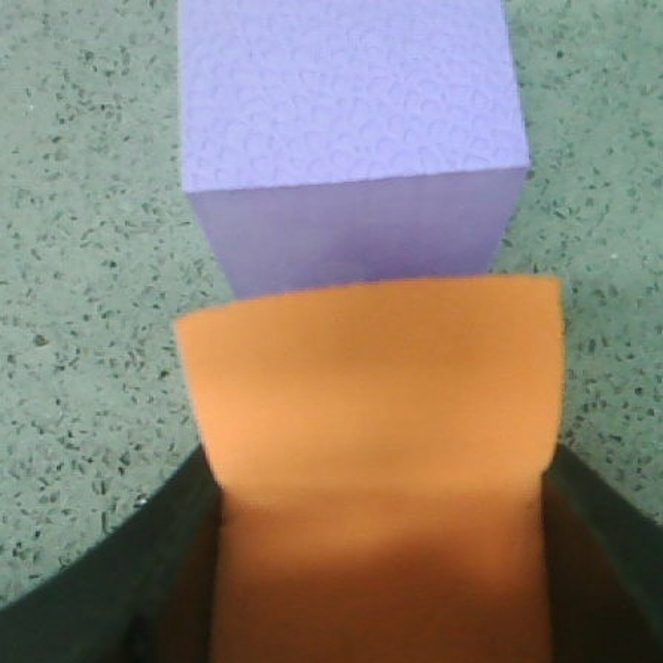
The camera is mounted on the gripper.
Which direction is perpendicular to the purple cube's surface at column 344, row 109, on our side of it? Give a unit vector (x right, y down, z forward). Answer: [-0.07, -0.32, -0.95]
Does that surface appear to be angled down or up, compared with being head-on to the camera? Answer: up
